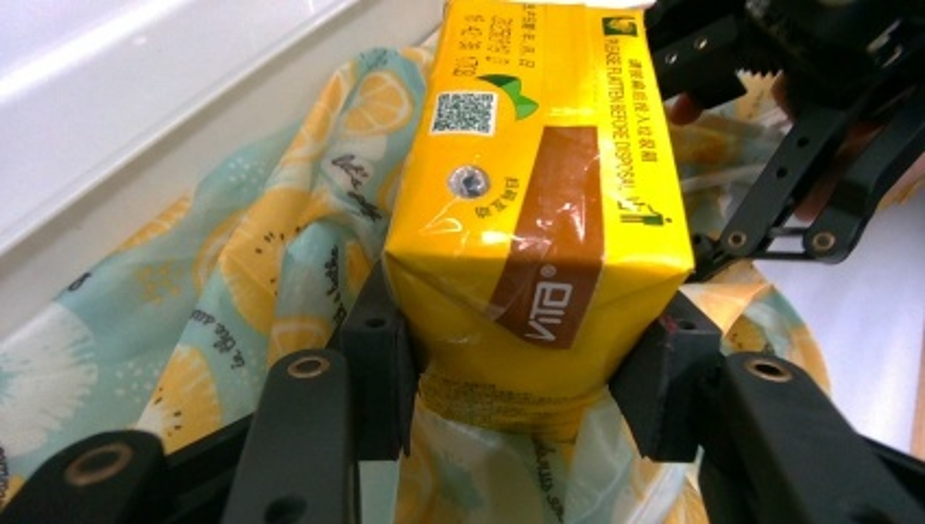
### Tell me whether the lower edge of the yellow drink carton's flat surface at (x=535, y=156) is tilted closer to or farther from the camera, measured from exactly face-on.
closer to the camera

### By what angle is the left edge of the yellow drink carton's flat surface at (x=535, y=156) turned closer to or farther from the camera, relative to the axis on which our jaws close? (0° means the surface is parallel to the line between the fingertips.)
2° farther from the camera

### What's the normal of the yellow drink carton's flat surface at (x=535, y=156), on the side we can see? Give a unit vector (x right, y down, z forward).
[-0.03, -0.46, -0.89]

